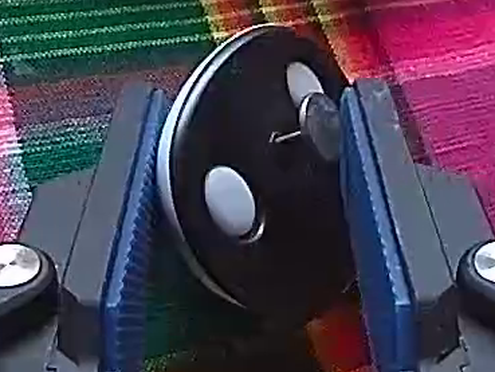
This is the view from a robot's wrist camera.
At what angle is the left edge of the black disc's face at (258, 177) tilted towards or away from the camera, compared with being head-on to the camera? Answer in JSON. {"direction": "towards", "degrees": 33}
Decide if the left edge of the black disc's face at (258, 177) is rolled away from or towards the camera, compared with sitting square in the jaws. towards
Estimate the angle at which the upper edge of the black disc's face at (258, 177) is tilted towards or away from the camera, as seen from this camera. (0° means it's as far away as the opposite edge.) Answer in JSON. {"direction": "away", "degrees": 4}
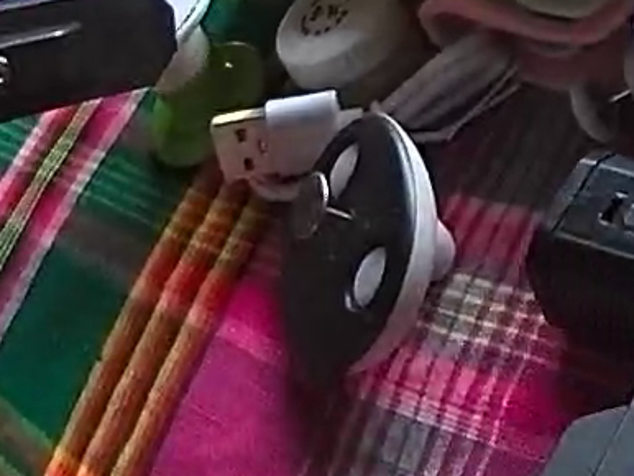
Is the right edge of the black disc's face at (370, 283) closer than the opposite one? yes
